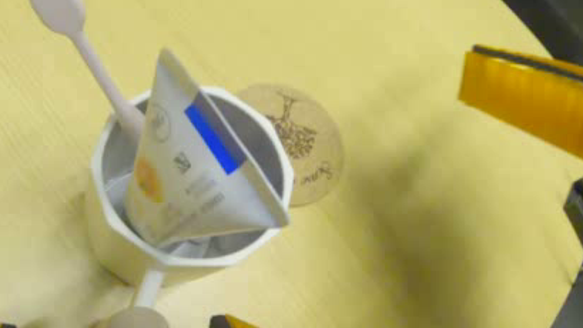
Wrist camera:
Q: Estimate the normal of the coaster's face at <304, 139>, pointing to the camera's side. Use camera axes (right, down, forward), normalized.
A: (0.44, -0.37, -0.82)
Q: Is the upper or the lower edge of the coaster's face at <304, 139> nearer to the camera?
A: lower
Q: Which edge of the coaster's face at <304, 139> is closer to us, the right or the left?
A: left
